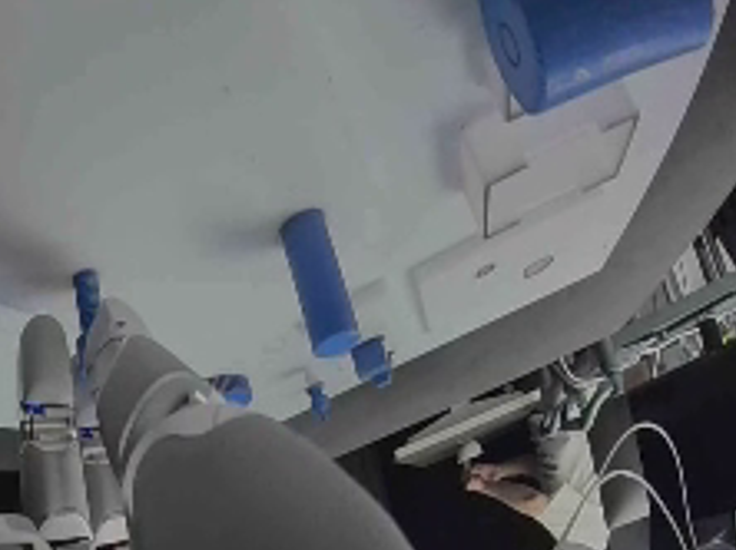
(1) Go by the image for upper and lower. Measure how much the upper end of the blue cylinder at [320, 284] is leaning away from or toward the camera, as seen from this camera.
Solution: 27 degrees away.
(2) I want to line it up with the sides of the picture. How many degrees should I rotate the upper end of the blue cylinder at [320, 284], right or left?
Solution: Turn it 16 degrees right.
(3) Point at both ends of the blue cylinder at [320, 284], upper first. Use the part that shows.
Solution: [299, 213] and [339, 356]
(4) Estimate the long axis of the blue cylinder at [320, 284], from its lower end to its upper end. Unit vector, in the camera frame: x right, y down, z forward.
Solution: (-0.32, -0.85, 0.43)
